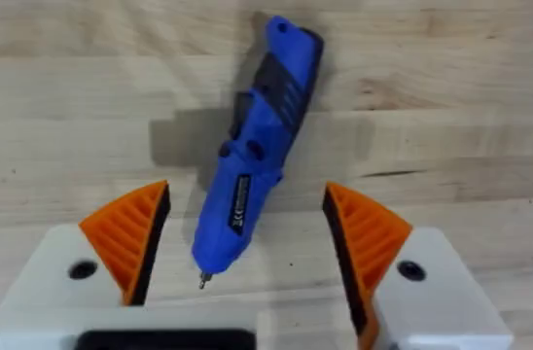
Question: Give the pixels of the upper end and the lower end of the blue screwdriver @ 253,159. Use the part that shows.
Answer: 307,26 and 201,288

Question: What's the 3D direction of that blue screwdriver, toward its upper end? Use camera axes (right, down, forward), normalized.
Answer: [0.38, -0.91, -0.17]

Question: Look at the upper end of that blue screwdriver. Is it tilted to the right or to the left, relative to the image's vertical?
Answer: Right.

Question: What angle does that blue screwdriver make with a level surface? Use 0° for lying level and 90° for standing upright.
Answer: 7 degrees.

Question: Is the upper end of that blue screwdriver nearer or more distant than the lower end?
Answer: Nearer.

